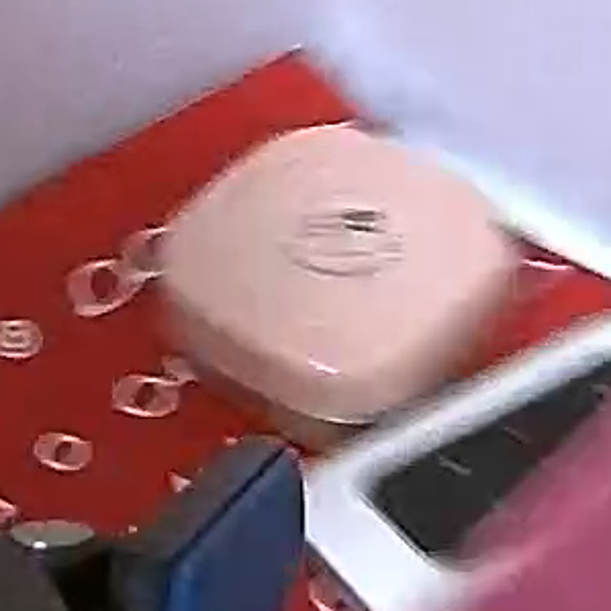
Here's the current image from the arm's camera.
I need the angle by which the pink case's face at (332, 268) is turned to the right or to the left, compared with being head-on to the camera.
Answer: 4 degrees to the left
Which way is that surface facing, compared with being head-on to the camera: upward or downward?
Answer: upward
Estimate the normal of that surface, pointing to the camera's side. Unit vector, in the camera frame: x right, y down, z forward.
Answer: (-0.06, -0.65, -0.76)
